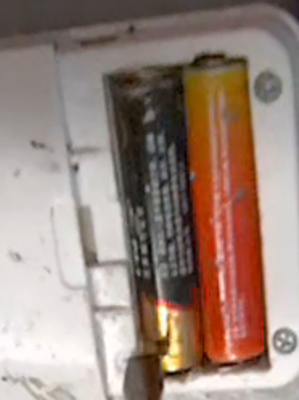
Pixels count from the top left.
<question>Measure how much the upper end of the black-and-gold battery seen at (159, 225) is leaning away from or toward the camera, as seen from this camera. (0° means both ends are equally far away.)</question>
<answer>13° toward.</answer>
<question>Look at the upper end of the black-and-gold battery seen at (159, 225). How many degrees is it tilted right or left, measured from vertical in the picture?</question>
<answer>6° left.</answer>
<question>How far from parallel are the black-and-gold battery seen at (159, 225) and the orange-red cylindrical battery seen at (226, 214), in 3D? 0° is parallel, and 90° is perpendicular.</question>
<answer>2°.</answer>
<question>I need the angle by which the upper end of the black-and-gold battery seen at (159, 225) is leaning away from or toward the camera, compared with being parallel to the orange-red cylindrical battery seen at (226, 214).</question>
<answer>2° away.</answer>
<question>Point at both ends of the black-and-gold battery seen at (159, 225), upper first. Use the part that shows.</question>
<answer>(142, 67) and (175, 373)</answer>
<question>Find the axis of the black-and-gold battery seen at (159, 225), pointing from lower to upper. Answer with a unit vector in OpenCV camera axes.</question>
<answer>(-0.12, -0.97, -0.20)</answer>
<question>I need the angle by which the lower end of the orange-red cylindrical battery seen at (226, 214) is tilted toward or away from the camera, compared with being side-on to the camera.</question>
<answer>14° away.</answer>
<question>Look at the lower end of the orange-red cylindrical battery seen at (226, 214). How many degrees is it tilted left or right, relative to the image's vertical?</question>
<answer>4° right.</answer>
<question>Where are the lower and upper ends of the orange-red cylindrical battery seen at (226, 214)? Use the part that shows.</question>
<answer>(236, 364) and (215, 54)</answer>
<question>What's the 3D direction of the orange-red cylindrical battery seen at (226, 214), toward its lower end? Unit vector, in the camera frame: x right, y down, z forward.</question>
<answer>(0.11, 0.97, 0.23)</answer>
